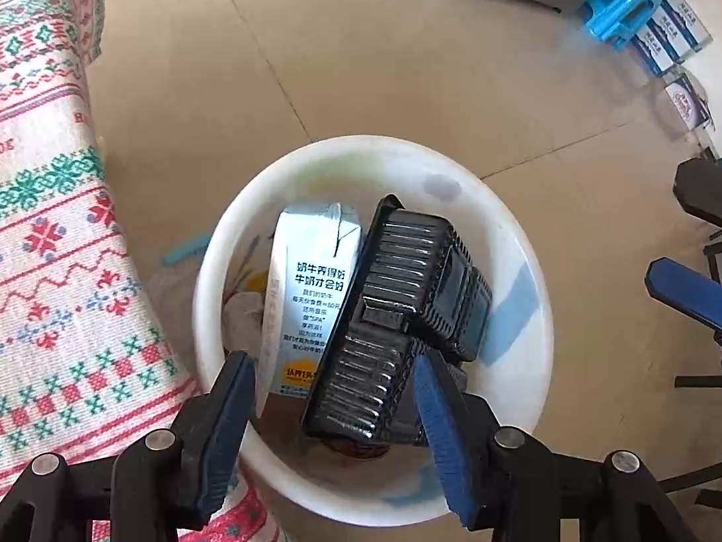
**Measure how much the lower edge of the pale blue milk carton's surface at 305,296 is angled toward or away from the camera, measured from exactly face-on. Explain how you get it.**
Normal (right, down, forward): [0.02, 0.03, -1.00]
Result: away by 6 degrees

